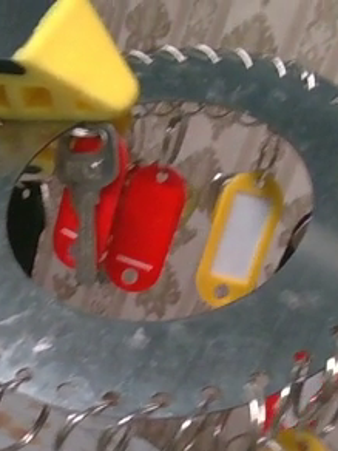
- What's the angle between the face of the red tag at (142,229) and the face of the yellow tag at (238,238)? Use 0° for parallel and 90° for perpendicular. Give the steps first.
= Normal (right, down, forward): x=0.06, y=0.24, z=-0.97
Other normal: x=-0.36, y=0.00, z=-0.93
Result: 28 deg.
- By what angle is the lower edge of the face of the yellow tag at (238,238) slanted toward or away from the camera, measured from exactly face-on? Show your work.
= Normal (right, down, forward): x=-0.36, y=0.00, z=-0.93
Result: 1 deg away from the camera.
